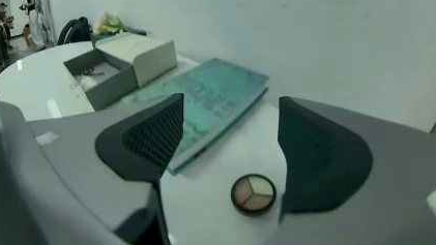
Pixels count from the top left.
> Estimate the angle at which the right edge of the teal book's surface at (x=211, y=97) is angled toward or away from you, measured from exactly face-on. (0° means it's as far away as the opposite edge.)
7° toward me
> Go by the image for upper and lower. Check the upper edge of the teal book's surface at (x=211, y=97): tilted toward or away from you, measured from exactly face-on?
away from me
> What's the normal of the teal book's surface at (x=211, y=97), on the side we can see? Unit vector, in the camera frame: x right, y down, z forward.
x=-0.07, y=-0.66, z=-0.75
